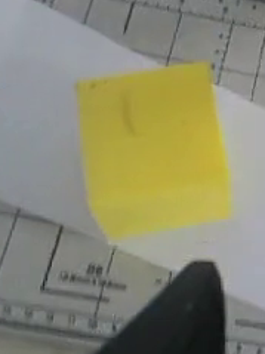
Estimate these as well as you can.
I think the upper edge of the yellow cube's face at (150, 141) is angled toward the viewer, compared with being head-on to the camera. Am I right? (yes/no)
No.

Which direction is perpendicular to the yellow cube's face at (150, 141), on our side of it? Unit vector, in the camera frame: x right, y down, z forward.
(-0.15, -0.33, -0.93)

